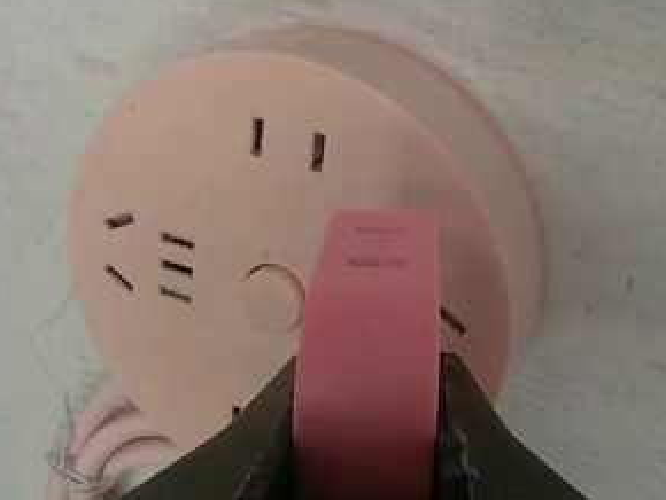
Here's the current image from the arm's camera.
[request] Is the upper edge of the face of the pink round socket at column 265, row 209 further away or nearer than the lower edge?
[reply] Nearer
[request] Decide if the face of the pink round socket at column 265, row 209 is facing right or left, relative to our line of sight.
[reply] Left
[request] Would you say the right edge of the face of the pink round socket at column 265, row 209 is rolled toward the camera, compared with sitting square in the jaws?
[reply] Yes
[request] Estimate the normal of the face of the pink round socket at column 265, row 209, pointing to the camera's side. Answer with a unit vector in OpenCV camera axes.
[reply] x=-0.40, y=0.35, z=-0.84
